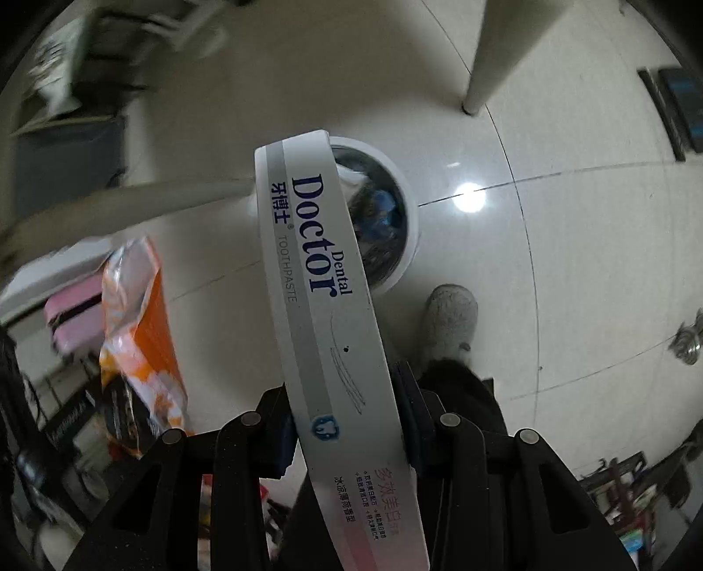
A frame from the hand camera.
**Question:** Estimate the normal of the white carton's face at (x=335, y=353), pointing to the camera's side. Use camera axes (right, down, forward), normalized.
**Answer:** [0.01, -0.23, -0.97]

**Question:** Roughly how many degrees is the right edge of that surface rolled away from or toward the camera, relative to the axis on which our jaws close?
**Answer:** 0°.

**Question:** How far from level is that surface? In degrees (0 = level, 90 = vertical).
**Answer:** 35°.

